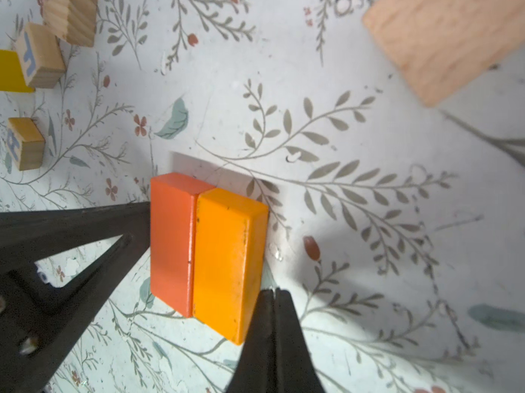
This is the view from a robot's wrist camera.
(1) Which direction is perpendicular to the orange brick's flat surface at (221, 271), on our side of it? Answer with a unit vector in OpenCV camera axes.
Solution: [-0.54, 0.25, -0.80]
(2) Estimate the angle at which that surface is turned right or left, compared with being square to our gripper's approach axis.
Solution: 31° left
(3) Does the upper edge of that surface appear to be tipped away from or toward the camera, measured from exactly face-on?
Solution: toward the camera
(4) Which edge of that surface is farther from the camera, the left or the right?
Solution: the left edge
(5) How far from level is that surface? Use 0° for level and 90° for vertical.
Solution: 1°
